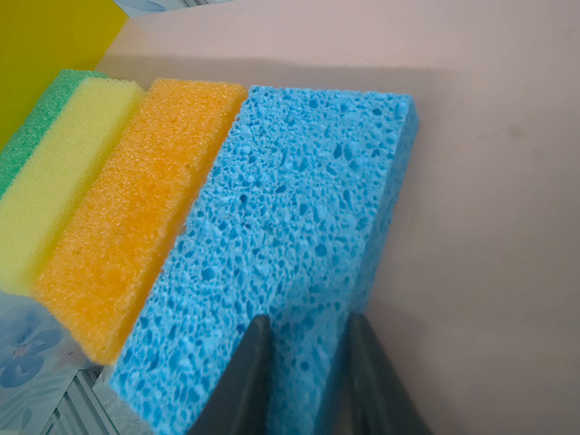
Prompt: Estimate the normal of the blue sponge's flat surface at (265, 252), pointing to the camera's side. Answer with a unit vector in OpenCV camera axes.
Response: [-0.45, -0.32, -0.83]

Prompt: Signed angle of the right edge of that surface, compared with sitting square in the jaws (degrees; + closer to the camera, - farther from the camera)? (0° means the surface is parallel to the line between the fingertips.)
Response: 24

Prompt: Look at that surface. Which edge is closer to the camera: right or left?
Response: The right edge

